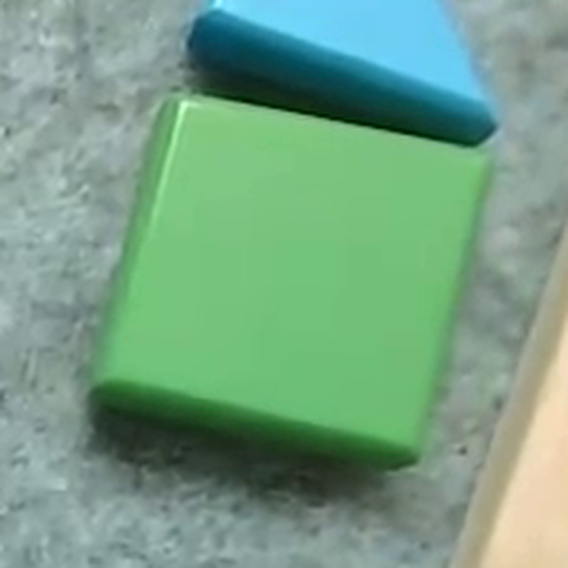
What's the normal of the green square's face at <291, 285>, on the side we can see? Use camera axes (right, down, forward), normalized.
(0.27, -0.27, -0.93)

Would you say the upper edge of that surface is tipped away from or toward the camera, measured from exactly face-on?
away

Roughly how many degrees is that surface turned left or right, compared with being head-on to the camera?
right by 17°

